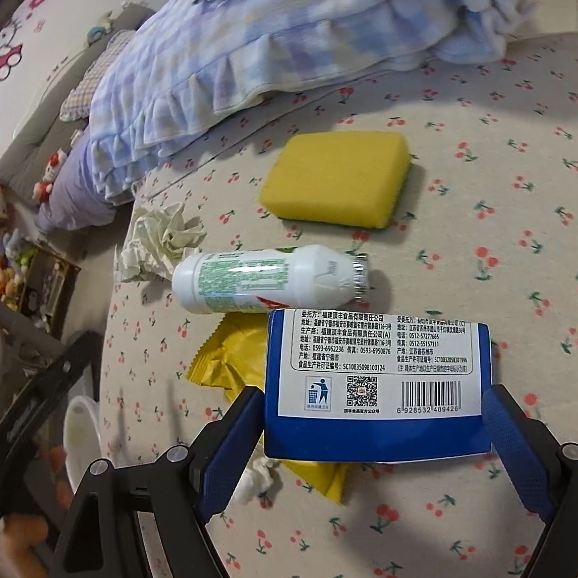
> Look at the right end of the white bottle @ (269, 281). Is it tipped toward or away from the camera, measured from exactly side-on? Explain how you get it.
Ends: right (367, 278); left (172, 286)
Axis, left to right (right, down, forward): [0.95, -0.02, -0.32]
Result: toward the camera
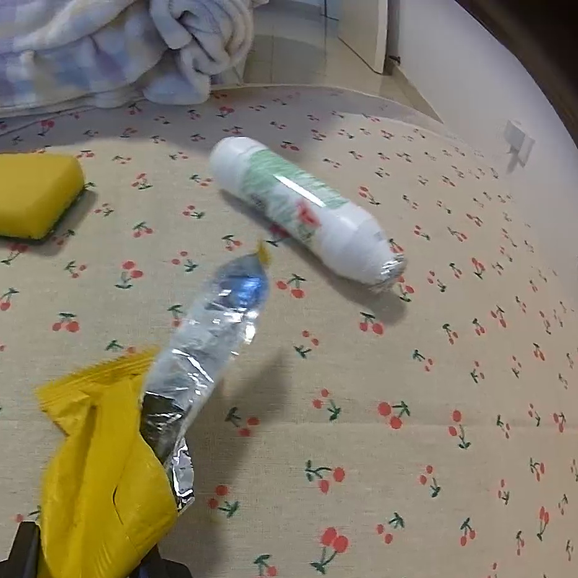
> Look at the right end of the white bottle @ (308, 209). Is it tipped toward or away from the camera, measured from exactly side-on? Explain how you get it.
Ends: right (392, 285); left (214, 146)
Axis, left to right (right, down, forward): [0.69, 0.66, -0.30]
Result: toward the camera
